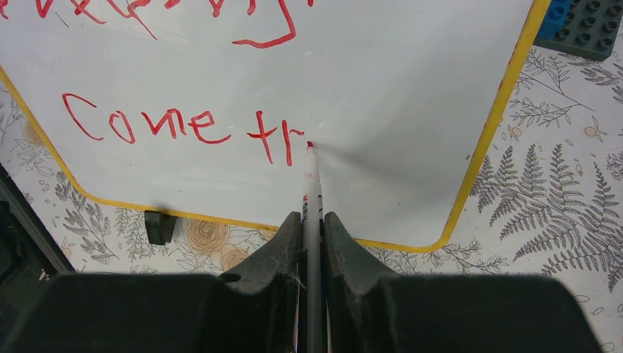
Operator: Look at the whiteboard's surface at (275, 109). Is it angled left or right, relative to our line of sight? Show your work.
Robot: Normal (right, down, forward): x=-0.21, y=0.63, z=-0.75
Result: Left
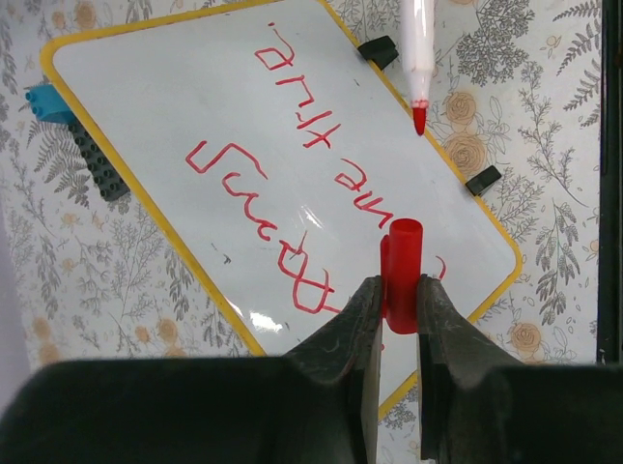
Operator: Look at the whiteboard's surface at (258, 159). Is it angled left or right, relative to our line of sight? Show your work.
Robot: Normal (right, down, forward): x=0.23, y=-0.37, z=-0.90
Result: Right
